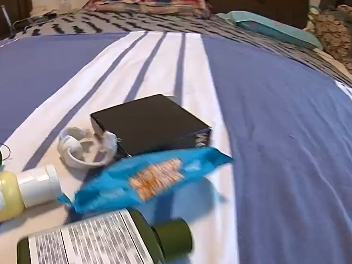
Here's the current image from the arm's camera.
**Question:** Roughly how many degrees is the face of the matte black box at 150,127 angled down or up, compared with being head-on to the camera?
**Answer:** 58° up

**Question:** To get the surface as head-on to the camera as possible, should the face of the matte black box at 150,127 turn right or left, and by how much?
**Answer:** turn it 1° left

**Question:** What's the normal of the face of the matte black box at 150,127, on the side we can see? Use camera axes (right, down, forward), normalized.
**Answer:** [0.08, -0.84, -0.54]

